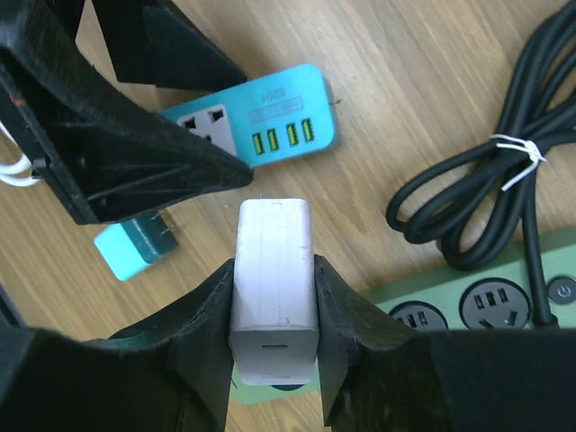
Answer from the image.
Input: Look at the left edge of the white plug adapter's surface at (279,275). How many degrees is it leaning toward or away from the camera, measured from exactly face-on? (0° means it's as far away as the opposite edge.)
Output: away by 1°
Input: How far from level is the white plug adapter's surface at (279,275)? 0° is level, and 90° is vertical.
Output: 52°
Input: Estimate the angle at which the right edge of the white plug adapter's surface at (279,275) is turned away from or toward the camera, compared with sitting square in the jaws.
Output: away by 1°
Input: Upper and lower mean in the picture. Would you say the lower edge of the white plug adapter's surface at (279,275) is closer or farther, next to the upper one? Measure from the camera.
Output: closer
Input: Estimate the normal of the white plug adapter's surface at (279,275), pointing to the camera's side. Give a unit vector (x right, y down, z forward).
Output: x=0.00, y=-0.65, z=-0.76
